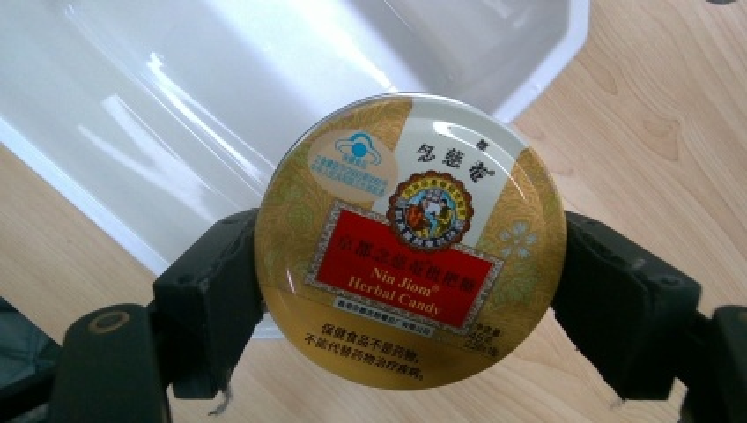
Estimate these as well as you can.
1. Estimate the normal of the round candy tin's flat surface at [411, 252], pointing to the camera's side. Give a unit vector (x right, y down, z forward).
[0.03, 0.26, -0.97]
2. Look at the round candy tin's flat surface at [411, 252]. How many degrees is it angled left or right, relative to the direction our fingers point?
2° right.
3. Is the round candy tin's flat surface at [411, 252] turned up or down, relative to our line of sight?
Down.
